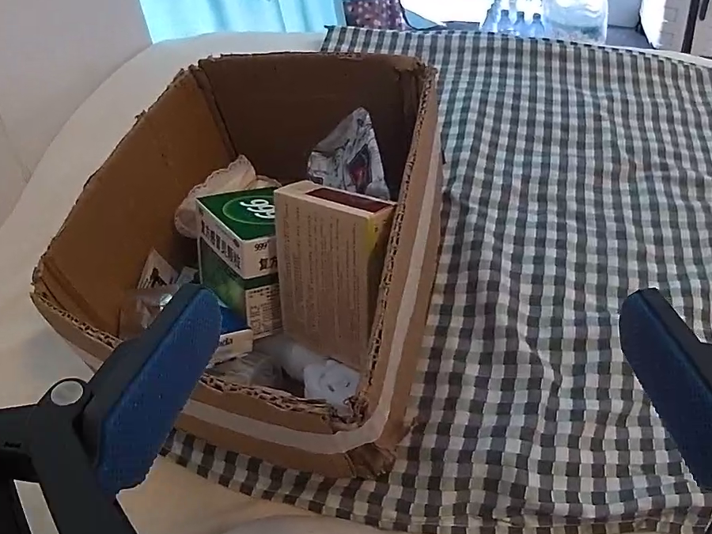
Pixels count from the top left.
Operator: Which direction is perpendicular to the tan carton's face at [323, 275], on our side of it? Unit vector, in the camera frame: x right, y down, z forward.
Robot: x=-0.55, y=0.37, z=-0.75
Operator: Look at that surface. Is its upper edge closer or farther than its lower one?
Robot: Closer.
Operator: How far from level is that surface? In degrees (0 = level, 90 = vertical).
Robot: 62°.
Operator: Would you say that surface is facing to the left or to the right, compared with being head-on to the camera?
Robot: To the left.
